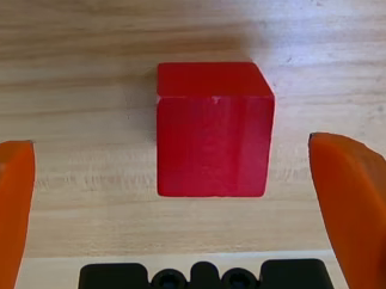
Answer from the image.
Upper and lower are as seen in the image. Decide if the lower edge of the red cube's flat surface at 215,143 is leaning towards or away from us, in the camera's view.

away from us

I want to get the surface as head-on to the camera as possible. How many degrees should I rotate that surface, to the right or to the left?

turn it to the left by 7°

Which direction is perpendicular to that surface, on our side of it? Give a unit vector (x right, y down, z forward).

[0.06, 0.46, -0.89]

